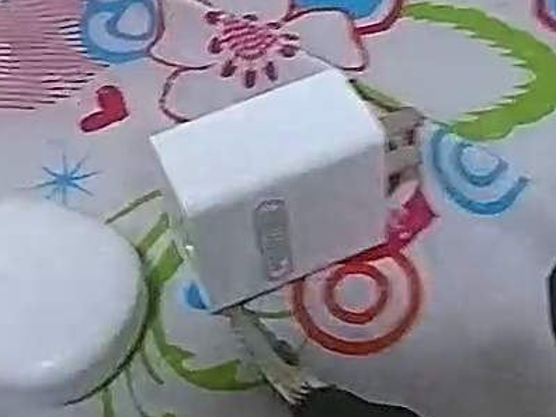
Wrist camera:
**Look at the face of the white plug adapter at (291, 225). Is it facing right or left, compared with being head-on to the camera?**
Right.

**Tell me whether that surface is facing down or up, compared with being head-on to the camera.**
Down.

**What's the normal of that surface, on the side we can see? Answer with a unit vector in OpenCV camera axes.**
(0.40, 0.68, -0.61)

